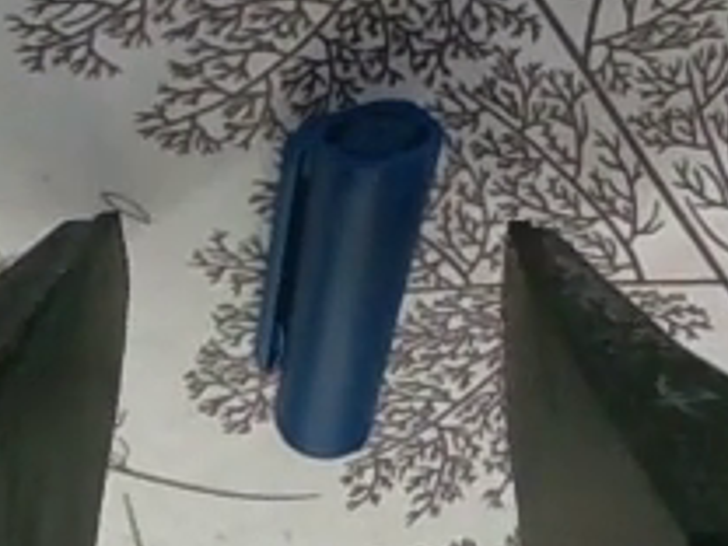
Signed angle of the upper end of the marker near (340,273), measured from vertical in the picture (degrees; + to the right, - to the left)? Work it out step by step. Ends: upper (367,95); lower (311,456)
Result: 9
